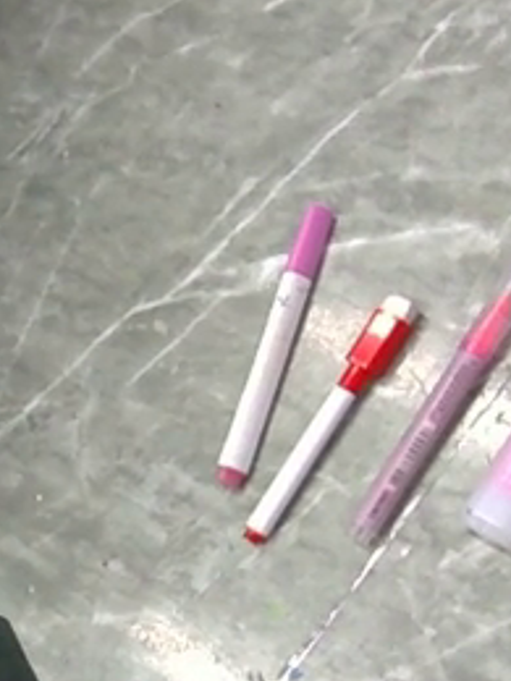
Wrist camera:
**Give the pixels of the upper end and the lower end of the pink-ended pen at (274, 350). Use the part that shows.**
(322, 206) and (228, 487)

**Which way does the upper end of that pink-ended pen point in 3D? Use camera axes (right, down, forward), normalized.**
x=0.29, y=-0.93, z=0.23

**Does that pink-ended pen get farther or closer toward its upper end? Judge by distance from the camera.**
Farther

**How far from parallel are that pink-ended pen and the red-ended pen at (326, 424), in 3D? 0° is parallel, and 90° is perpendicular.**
17 degrees

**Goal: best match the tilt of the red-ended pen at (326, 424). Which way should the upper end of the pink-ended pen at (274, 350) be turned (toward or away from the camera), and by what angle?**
Turn it toward the camera by 10 degrees

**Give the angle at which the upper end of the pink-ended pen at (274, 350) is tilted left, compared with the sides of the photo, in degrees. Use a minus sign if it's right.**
-19

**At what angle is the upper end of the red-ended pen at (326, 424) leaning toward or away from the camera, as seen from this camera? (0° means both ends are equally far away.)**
Away from the camera by 1 degree

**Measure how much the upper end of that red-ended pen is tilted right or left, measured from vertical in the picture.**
Right by 33 degrees

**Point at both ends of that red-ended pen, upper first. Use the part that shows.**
(407, 299) and (249, 541)

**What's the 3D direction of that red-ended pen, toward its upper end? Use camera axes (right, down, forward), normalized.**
x=0.51, y=-0.86, z=0.05

